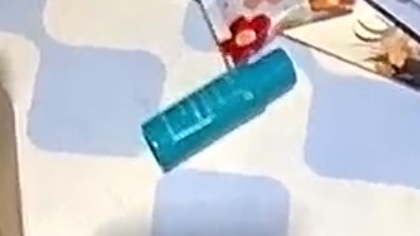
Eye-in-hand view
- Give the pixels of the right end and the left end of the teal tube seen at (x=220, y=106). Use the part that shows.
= (x=294, y=61) and (x=148, y=153)
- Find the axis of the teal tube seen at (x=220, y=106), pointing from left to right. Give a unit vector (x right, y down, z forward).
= [0.86, -0.50, 0.11]
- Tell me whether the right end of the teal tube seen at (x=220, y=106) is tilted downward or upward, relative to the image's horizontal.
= Up
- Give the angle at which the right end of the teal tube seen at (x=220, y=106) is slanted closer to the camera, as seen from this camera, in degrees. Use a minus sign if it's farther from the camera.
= -7
